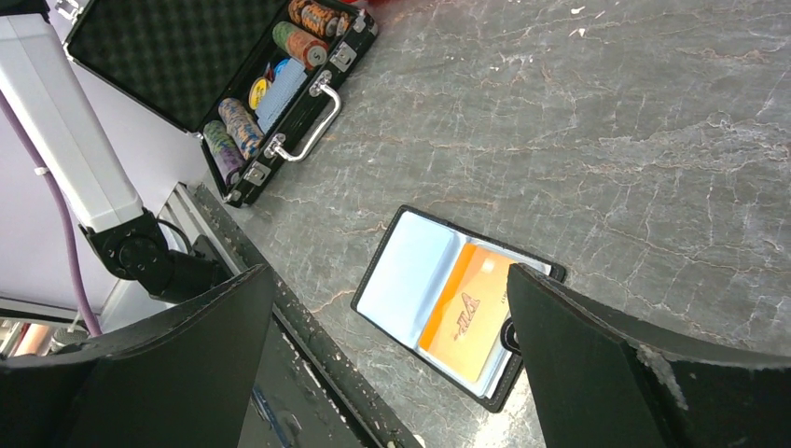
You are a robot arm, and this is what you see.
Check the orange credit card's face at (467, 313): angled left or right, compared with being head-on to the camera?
left

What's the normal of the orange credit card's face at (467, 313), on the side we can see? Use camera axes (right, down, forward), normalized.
x=-0.60, y=-0.35, z=-0.72

